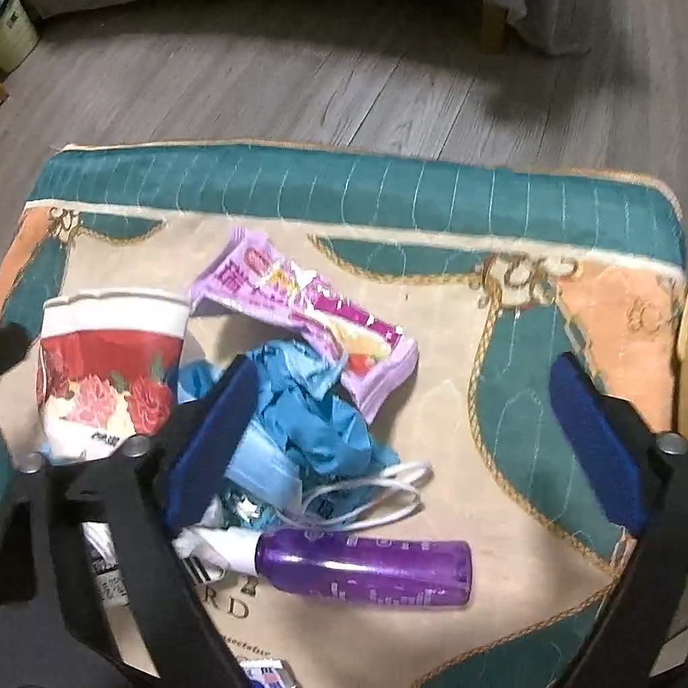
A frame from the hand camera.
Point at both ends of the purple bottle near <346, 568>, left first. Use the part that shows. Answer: <223, 542> and <471, 576>
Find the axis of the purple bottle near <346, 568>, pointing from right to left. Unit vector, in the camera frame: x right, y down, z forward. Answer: [-0.97, -0.06, 0.22]
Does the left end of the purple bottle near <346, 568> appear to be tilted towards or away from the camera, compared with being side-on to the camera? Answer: Away
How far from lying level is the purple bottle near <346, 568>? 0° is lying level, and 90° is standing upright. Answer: 1 degree
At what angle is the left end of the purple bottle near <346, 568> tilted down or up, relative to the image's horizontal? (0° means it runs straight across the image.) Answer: Up by 8 degrees
